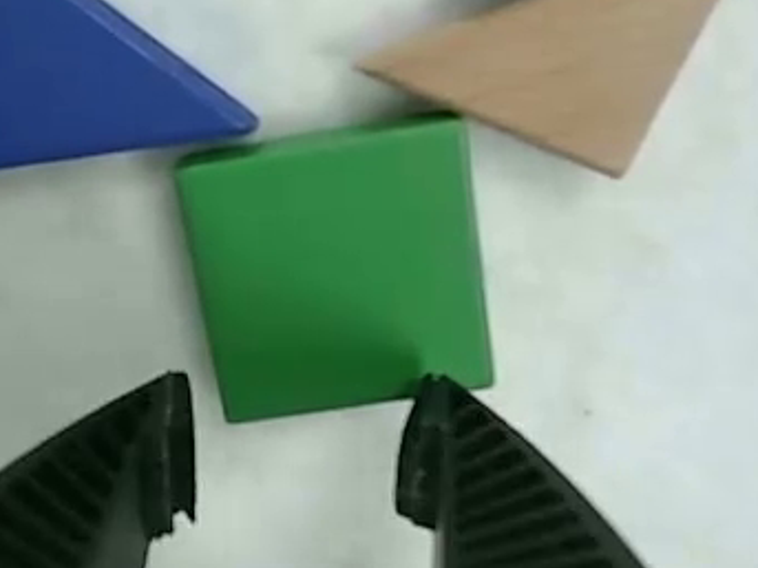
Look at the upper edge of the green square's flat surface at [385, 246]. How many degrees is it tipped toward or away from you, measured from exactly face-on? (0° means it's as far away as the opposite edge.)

19 deg toward me

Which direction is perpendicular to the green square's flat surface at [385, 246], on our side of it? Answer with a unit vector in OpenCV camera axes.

[0.06, 0.36, -0.93]

